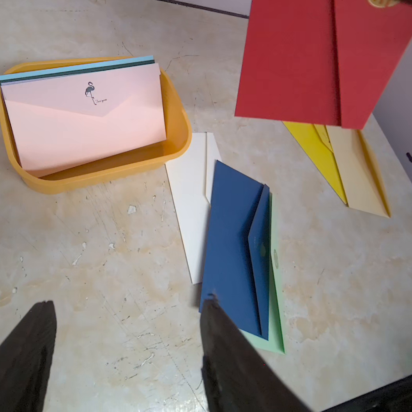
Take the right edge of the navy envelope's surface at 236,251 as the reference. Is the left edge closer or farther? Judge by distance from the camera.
Closer.
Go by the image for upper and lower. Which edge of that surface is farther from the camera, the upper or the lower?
Upper.
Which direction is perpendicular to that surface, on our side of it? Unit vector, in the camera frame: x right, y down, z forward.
(0.56, -0.31, -0.77)
